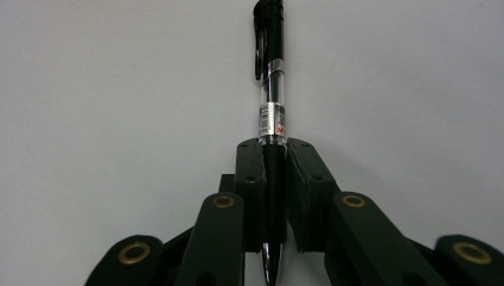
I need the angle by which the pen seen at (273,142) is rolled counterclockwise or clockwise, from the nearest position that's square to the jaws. 0°
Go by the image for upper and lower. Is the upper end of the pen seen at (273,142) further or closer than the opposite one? further
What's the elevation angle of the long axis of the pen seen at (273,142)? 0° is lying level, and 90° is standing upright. 1°
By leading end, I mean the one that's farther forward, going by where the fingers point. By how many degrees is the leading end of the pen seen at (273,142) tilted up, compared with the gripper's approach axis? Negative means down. 53
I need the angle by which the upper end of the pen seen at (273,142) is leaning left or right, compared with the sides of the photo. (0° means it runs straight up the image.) 2° left
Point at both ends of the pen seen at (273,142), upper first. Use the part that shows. (268,0) and (277,285)
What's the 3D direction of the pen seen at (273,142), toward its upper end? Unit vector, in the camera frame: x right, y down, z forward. [0.00, -0.95, 0.32]
